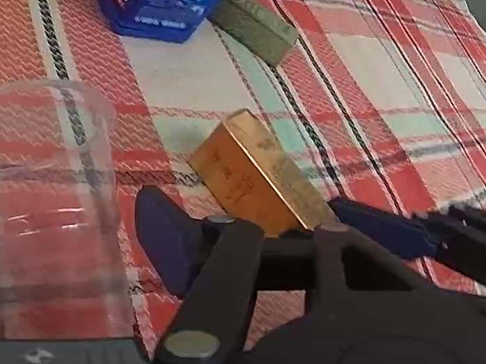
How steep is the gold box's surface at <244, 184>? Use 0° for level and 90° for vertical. 85 degrees
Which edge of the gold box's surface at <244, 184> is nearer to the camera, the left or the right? right
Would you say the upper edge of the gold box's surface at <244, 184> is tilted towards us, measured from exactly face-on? yes
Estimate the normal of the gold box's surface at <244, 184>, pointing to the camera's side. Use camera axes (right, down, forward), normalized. [-0.55, 0.27, -0.79]
